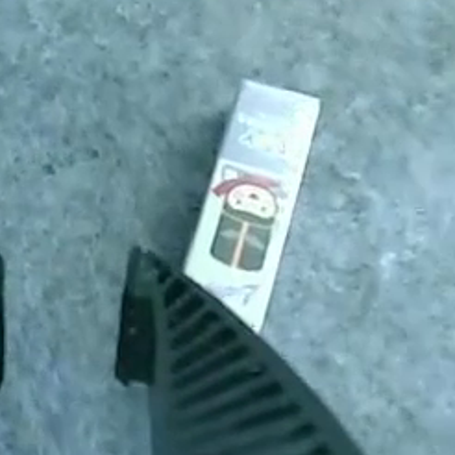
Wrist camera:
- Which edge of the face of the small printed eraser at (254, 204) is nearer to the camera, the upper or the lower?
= the lower edge
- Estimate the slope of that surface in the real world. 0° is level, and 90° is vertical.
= 1°
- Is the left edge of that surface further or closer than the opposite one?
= closer
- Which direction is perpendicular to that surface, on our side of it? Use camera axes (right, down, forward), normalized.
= (0.15, -0.23, -0.96)
